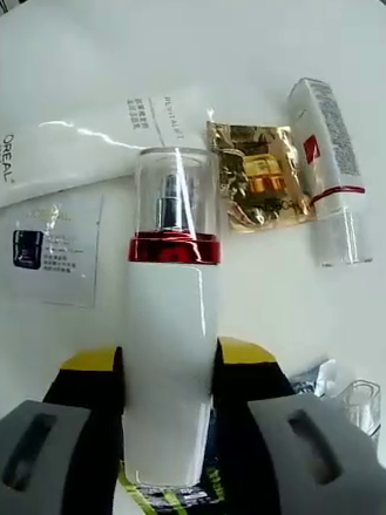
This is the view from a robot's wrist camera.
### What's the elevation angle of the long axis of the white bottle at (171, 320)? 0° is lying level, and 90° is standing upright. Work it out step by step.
Ends: upper (178, 148); lower (162, 486)
Axis, lower to upper (right, down, forward): (0.03, -1.00, 0.08)
Up: (0.10, -0.06, -0.99)
Result: 1°

